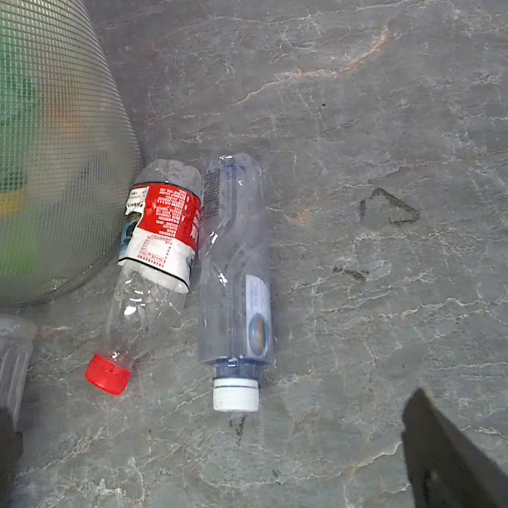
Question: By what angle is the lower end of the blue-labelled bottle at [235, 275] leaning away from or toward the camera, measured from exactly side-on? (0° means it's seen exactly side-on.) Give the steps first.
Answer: Ends: lower [240, 412]; upper [231, 153]
Axis, upper to lower (right, down, forward): [0.04, 0.96, -0.28]
Result: 14° toward the camera

